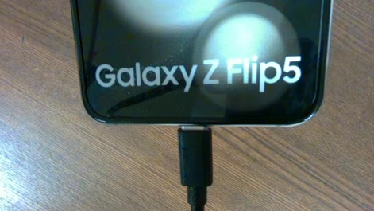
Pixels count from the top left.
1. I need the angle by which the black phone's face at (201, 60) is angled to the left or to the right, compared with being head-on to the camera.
7° to the left
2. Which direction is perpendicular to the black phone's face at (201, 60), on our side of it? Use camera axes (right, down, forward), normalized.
(-0.18, 0.09, -0.98)
